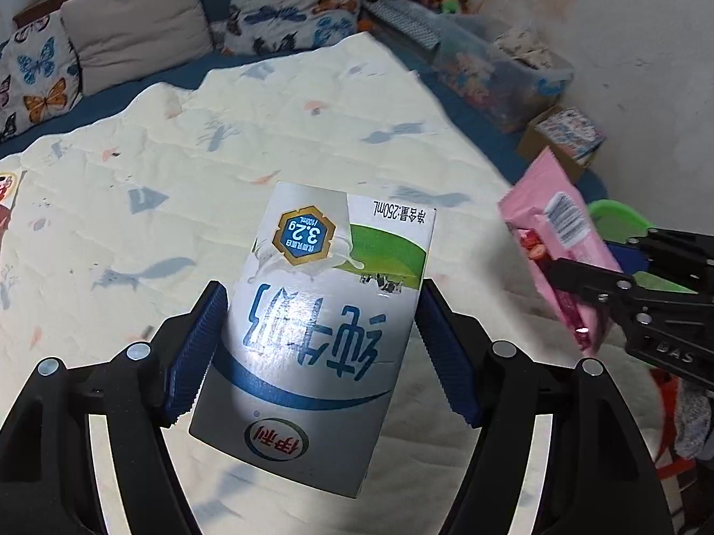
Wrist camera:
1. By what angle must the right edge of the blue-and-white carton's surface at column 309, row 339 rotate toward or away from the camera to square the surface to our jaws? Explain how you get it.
Normal (right, down, forward): x=-0.06, y=-0.28, z=-0.96
Line between the fingertips: x=0.99, y=-0.01, z=0.13
Result: turn it 11 deg away from the camera
